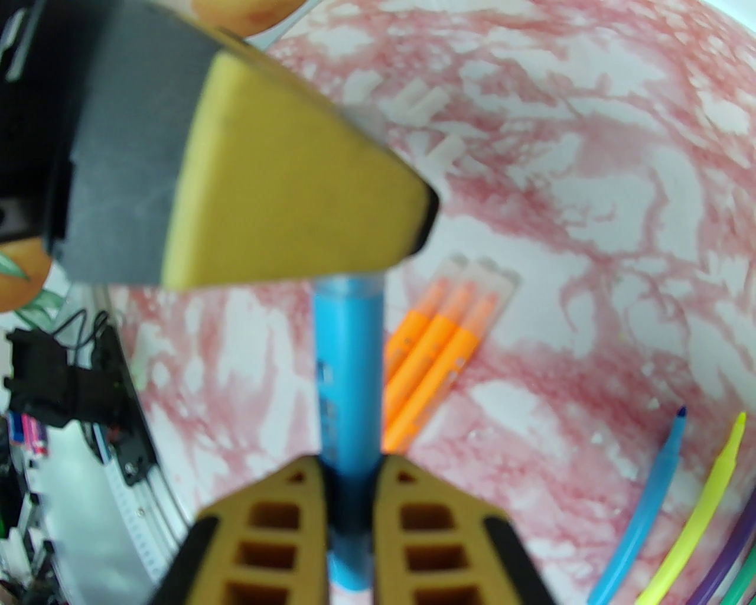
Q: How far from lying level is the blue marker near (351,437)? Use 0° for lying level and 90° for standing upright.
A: 22 degrees.
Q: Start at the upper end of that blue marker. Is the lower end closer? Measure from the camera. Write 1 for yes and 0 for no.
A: 0
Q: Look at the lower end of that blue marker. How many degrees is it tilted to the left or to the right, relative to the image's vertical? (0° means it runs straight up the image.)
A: 0 degrees.
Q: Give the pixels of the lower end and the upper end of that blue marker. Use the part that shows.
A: (350,591) and (352,274)
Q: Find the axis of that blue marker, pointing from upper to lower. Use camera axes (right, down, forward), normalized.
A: (-0.01, 0.99, 0.13)
